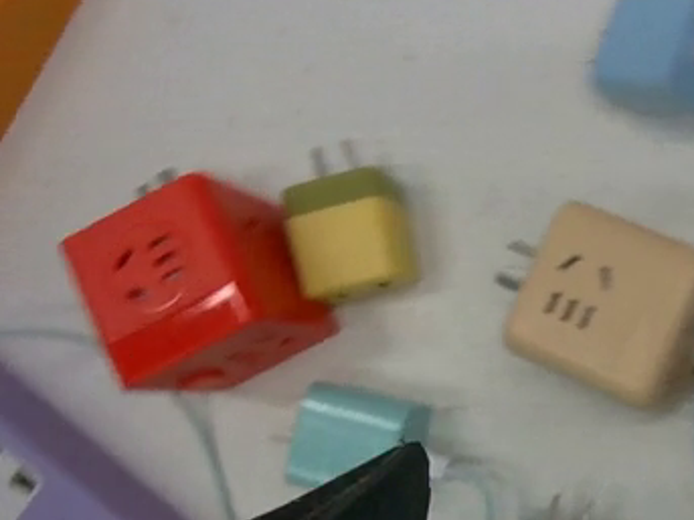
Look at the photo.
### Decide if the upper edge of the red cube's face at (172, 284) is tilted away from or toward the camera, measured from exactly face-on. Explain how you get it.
Normal (right, down, forward): x=-0.43, y=-0.16, z=-0.89
Result: away

